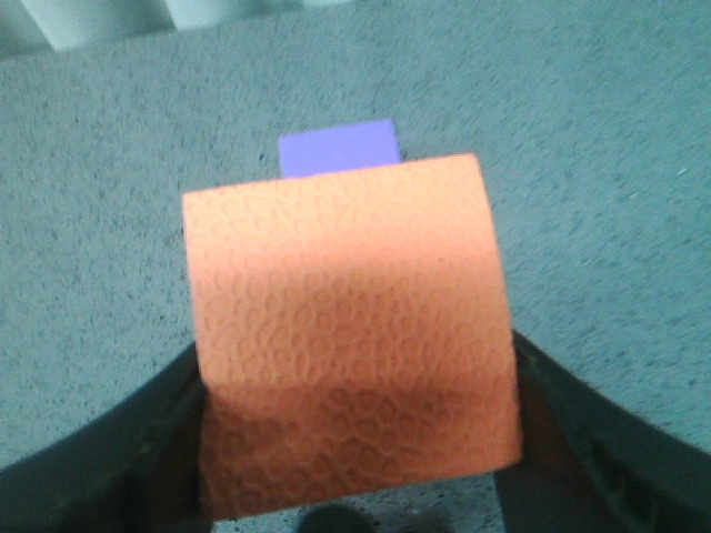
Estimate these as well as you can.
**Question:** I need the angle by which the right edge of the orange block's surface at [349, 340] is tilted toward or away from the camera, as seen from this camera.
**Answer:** Away by 4°.

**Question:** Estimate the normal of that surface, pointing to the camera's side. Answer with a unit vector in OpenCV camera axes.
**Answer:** x=0.07, y=-0.13, z=-0.99

